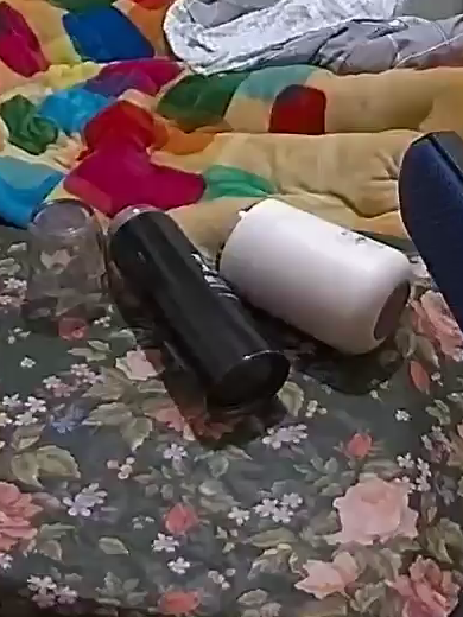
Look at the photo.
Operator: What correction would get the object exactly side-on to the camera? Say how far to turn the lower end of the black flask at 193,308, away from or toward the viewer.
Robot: turn it 42° away from the viewer
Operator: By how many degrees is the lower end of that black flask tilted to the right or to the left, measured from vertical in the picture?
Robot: 35° right
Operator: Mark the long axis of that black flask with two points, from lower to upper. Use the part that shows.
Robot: 263,403 and 125,209
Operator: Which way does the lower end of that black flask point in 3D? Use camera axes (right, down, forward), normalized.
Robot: [0.47, 0.62, -0.62]
